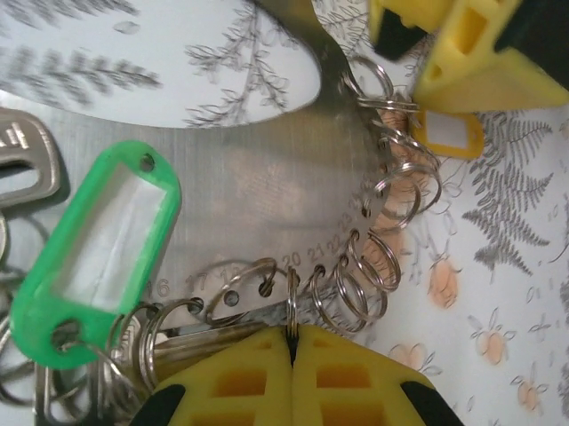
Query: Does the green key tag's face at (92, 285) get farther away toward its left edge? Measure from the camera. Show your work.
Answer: Normal (right, down, forward): x=0.62, y=-0.12, z=-0.77
Result: No.
